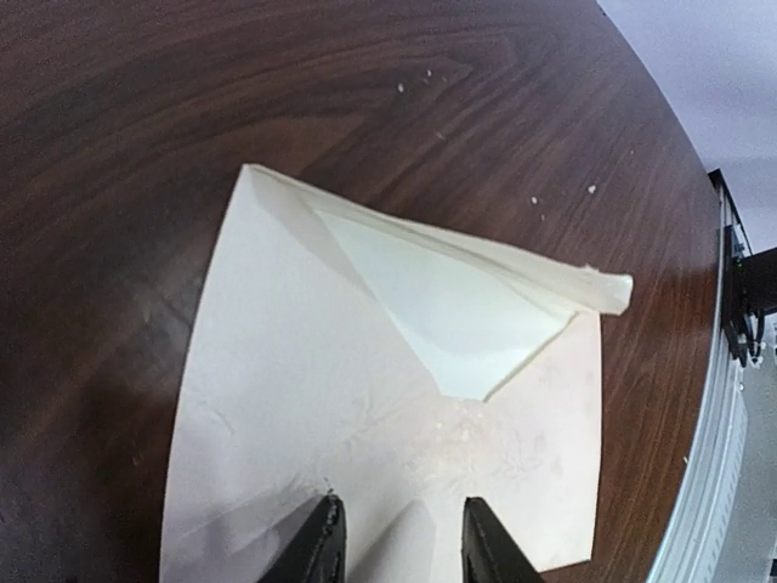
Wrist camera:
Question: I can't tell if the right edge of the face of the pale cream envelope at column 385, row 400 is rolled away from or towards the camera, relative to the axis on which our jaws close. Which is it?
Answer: Away

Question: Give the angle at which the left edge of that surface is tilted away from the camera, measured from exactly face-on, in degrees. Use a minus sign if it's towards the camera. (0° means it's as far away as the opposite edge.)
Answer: -28

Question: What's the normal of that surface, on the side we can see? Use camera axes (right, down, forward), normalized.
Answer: (0.48, -0.24, -0.84)

